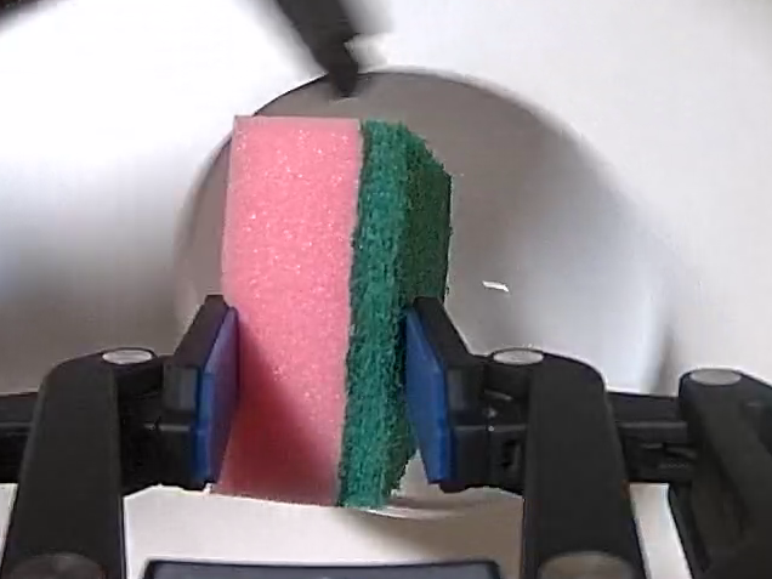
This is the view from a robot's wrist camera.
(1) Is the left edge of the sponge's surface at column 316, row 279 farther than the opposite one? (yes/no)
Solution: yes
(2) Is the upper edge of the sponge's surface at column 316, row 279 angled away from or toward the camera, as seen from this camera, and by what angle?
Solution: away by 8°
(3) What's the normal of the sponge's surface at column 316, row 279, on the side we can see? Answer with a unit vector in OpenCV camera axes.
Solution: (-0.13, -0.12, -0.98)
